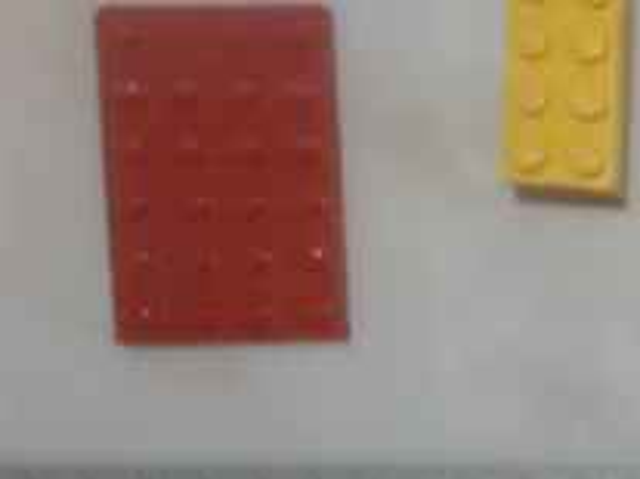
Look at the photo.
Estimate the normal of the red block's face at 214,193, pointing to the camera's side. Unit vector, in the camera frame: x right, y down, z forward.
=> (-0.33, -0.15, -0.93)
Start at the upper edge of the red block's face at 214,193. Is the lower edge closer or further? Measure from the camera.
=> Closer.
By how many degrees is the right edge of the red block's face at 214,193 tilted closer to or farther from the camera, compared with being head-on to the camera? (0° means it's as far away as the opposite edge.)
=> Closer by 23°.
